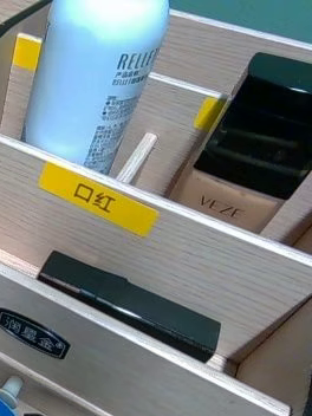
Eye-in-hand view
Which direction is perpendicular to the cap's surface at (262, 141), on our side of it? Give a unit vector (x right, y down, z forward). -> (-0.21, 0.50, -0.84)
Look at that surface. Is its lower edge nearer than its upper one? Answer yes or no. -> No
